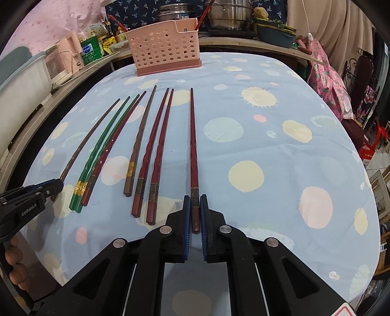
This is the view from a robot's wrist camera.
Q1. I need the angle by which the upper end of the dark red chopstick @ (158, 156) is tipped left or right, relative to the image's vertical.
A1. right by 9 degrees

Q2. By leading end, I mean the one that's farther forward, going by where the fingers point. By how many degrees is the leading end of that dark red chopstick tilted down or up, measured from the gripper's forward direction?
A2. up by 40 degrees

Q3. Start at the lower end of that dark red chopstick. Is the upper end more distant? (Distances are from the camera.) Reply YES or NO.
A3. YES

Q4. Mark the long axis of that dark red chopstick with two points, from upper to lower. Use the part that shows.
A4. (172, 88) and (150, 225)

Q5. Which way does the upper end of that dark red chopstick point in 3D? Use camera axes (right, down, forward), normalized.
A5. [-0.01, -0.79, 0.61]

